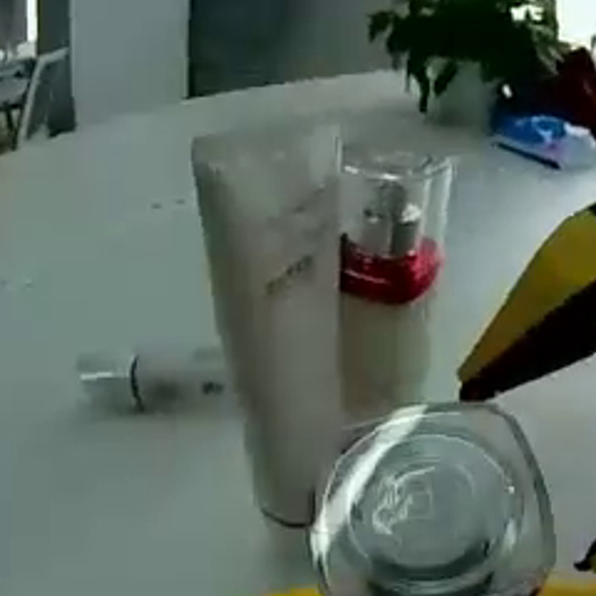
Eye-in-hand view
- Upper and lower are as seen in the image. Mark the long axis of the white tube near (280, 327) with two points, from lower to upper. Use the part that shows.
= (302, 527) and (272, 127)
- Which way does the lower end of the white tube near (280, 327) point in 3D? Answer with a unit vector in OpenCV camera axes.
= [0.04, 0.89, 0.46]
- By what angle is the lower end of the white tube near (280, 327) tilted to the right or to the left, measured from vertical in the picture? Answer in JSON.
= {"direction": "right", "degrees": 4}
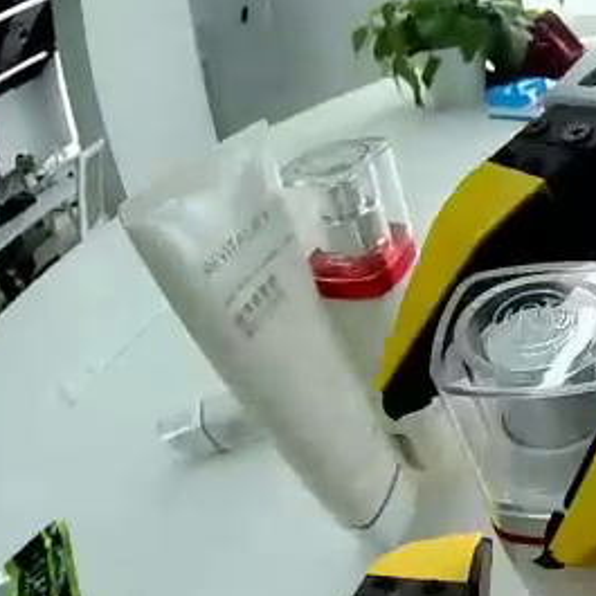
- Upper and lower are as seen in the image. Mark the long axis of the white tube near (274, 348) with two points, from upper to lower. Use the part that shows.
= (191, 155) and (390, 525)
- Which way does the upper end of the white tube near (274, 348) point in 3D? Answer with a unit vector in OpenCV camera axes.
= [-0.39, -0.82, -0.42]
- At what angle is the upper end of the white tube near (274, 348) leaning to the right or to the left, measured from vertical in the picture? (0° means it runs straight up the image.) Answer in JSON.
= {"direction": "left", "degrees": 28}
